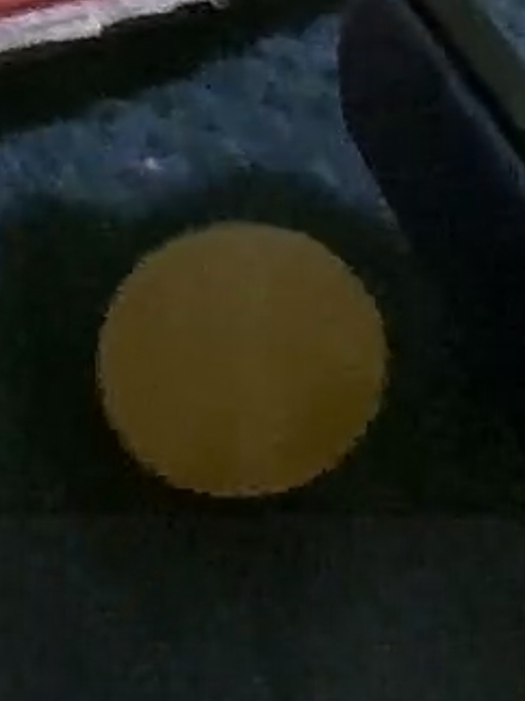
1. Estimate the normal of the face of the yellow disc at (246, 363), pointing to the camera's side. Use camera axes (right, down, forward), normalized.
(0.27, -0.27, -0.92)
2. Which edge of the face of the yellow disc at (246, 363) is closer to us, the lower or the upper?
the lower edge
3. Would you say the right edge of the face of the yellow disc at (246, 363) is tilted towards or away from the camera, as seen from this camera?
away from the camera
